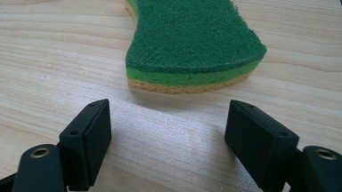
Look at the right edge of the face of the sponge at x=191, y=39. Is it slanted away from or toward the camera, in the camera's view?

Away from the camera

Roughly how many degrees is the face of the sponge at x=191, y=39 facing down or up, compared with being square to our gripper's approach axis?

Up by 44°

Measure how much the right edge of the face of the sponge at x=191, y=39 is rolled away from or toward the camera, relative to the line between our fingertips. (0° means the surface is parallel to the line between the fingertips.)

0°

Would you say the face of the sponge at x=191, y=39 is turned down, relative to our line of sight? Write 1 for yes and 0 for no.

0

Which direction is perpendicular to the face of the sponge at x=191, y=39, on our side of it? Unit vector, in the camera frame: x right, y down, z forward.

x=0.08, y=-0.48, z=-0.87

